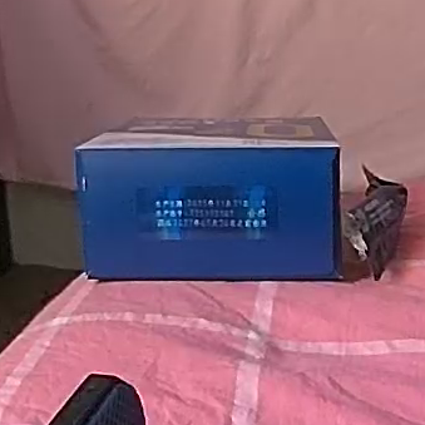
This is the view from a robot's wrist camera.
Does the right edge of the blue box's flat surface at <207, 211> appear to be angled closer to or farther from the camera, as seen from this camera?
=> closer
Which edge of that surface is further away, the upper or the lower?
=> lower
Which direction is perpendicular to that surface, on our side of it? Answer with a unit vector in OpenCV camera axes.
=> [-0.19, 0.28, -0.94]
